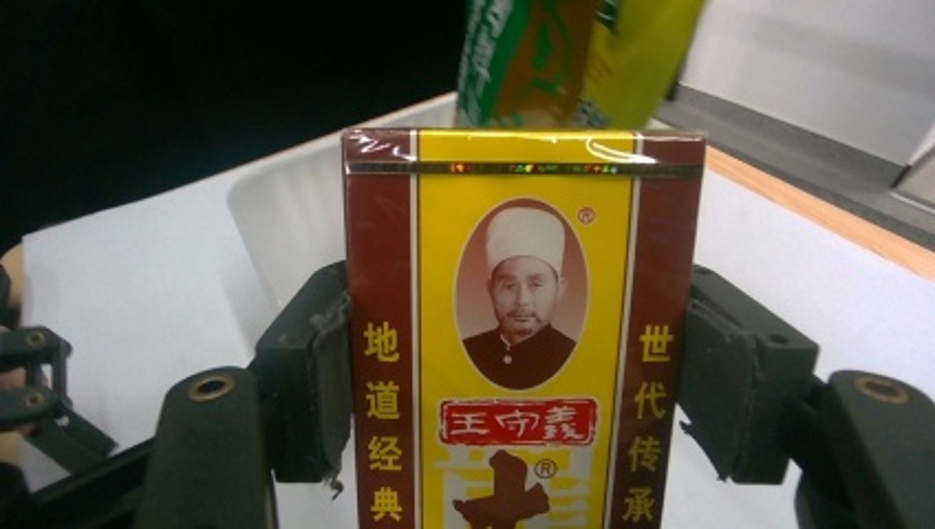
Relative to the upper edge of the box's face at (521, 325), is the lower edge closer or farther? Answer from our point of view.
farther
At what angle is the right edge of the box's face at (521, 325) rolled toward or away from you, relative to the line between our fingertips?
0°
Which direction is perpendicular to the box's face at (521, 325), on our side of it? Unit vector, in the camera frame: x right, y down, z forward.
x=0.00, y=0.19, z=-0.98
